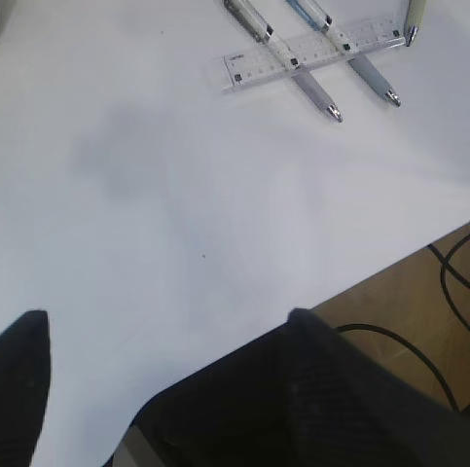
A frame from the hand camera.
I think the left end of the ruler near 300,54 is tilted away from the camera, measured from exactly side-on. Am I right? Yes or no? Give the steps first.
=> Ends: left 212,81; right 402,23
Axis, right to left (right, down, forward): [-0.86, 0.35, -0.38]
Result: no
